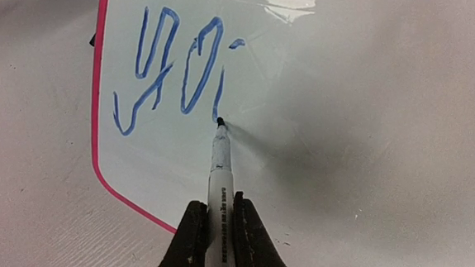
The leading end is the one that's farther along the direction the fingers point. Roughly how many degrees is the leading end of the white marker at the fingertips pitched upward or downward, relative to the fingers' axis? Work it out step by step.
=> Ends: upper (x=222, y=117); lower (x=219, y=266)
Axis, lower to upper (right, down, forward): x=-0.04, y=-0.56, z=0.83
Fingers: x=-0.06, y=-0.63, z=0.77
Result: Down by 6°.
